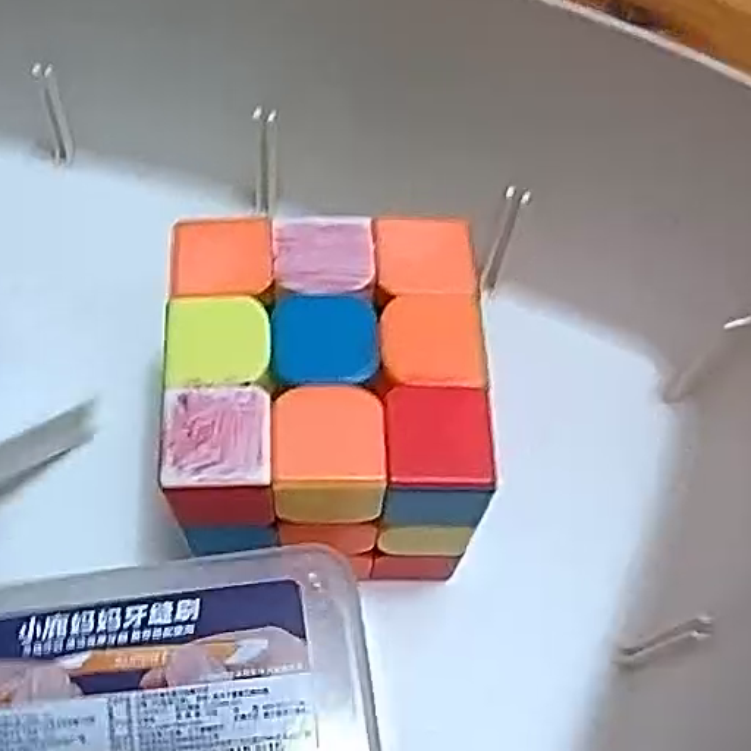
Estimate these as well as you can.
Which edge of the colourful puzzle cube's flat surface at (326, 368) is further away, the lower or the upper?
the upper edge
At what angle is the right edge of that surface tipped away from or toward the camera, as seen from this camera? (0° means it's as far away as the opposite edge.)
1° away from the camera
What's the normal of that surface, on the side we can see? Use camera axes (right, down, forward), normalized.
(0.07, -0.48, -0.87)
